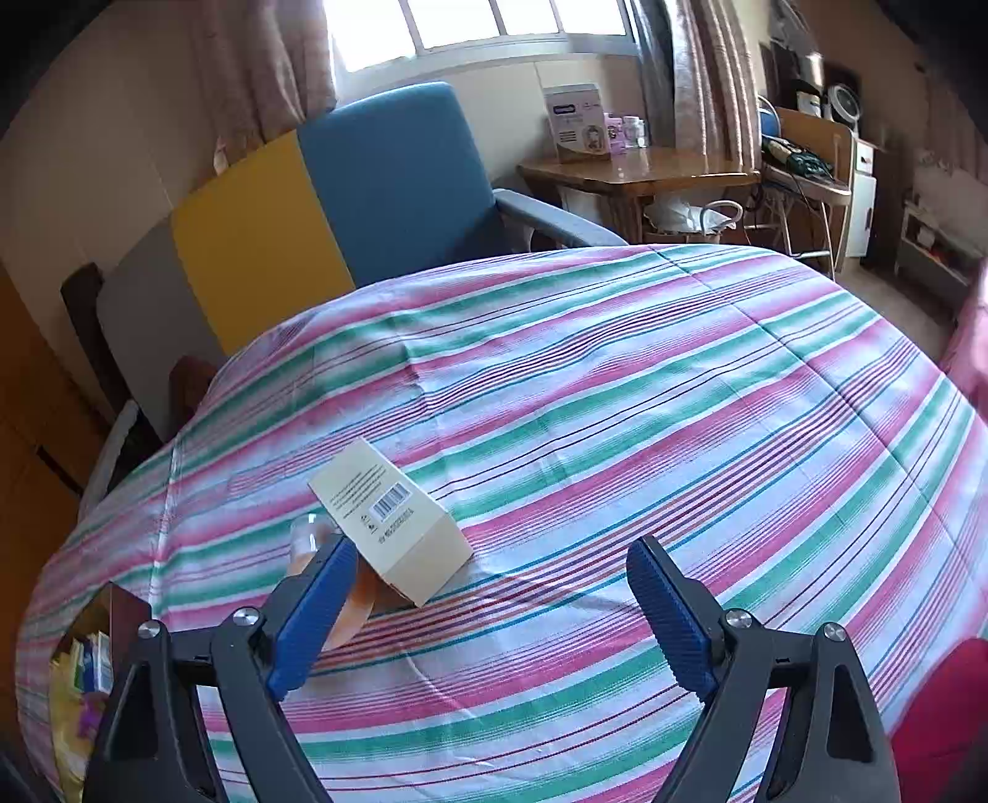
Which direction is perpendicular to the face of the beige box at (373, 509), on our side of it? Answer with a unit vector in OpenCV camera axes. x=-0.23, y=-0.70, z=-0.68
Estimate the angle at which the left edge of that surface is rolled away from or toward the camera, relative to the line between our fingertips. 14° away
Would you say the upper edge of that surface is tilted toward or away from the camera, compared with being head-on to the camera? away
